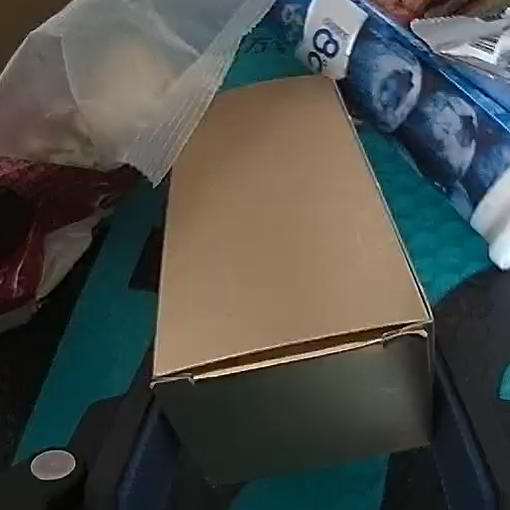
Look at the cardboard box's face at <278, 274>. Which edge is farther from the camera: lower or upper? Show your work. Normal (right, down, forward): (-0.23, -0.69, -0.68)
Result: the upper edge
